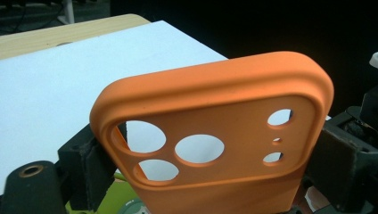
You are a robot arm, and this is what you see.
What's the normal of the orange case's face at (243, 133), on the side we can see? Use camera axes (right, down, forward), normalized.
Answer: (0.01, 0.62, -0.79)
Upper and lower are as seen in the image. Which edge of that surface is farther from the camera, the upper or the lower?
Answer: the lower edge
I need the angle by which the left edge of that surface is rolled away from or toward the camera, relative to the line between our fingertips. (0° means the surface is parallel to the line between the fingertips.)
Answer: toward the camera by 1°
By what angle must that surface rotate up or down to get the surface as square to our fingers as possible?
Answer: turn it up by 21°
